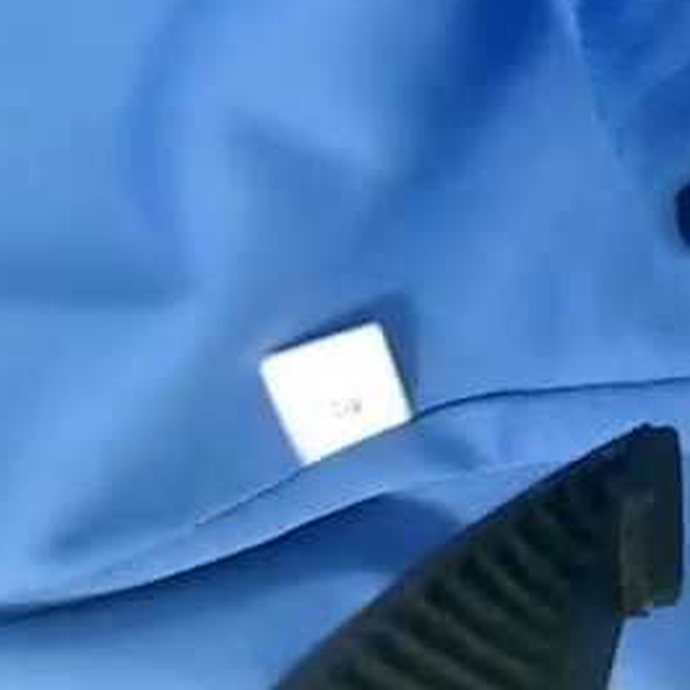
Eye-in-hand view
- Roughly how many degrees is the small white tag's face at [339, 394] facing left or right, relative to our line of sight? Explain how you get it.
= Normal (right, down, forward): [-0.26, 0.44, -0.86]
Result: left by 17°
